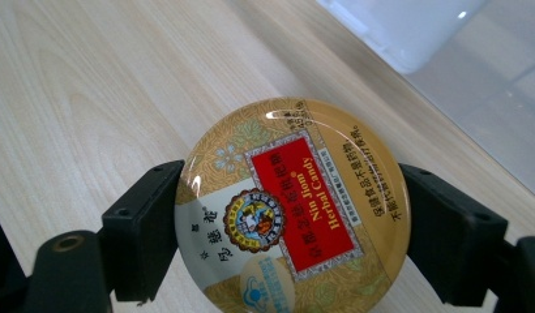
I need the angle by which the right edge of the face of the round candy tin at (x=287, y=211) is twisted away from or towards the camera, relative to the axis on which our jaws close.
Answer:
2 degrees towards the camera
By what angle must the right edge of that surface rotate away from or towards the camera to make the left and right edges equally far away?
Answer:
Turn it 4 degrees towards the camera
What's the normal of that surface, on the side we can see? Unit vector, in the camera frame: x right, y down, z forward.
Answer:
x=0.00, y=-0.23, z=-0.97
